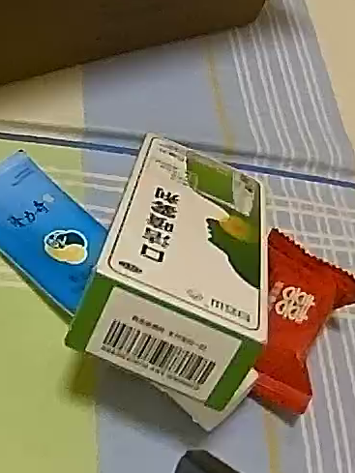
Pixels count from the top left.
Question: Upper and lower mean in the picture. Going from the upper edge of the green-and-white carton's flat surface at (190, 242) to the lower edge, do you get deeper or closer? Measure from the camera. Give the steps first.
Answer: Normal (right, down, forward): x=0.38, y=-0.80, z=-0.47
Result: closer

